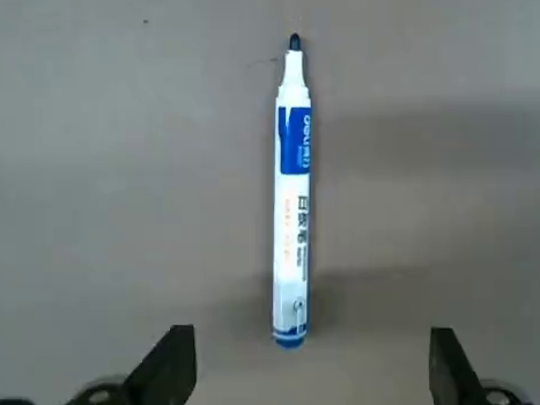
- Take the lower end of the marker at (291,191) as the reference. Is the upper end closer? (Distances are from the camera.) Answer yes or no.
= yes
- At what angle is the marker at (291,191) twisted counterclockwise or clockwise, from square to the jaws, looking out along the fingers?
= 2 degrees CW
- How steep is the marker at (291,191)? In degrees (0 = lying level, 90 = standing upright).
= 1 degree
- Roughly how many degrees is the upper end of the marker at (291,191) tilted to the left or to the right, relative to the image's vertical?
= 0 degrees
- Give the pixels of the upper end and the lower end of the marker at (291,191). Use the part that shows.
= (293,33) and (290,347)
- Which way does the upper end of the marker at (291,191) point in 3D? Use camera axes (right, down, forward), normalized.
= x=0.00, y=-0.98, z=-0.20
